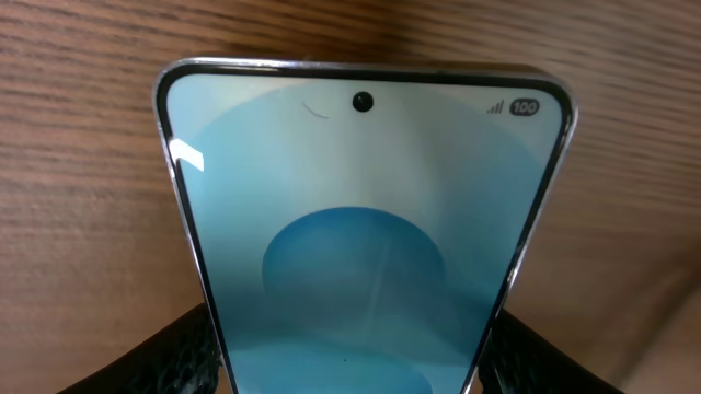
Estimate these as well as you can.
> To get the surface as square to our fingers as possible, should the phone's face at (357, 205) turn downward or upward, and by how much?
Turn it up by 3 degrees.
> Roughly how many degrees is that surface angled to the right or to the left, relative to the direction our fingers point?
0 degrees.
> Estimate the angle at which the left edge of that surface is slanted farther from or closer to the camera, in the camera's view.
Closer by 1 degree.
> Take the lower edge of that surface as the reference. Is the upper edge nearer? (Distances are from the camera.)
Yes.
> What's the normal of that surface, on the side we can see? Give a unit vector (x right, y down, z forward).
x=0.00, y=0.49, z=-0.87
